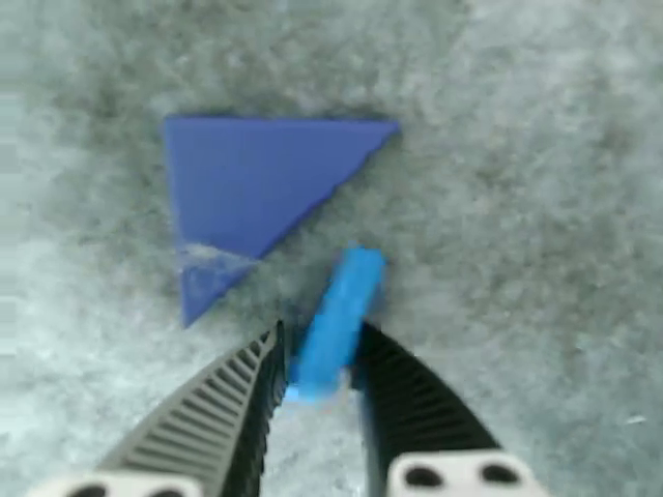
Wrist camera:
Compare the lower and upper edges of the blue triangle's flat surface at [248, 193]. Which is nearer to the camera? The upper edge.
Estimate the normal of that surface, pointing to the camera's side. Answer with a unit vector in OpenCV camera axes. x=0.05, y=0.37, z=-0.93
